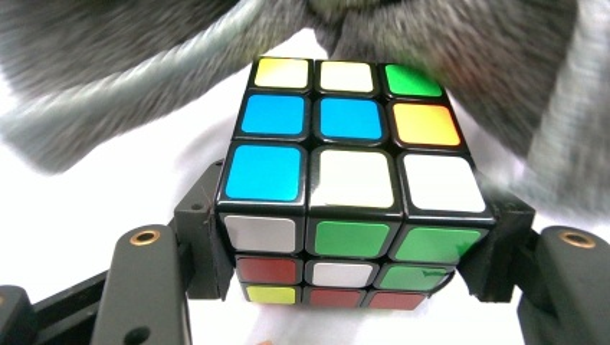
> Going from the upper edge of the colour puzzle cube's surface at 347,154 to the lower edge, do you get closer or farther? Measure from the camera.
Closer.
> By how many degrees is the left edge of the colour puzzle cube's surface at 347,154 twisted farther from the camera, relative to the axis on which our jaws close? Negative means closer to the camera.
-3
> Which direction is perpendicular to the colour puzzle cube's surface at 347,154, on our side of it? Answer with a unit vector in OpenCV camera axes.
[0.05, -0.62, -0.78]
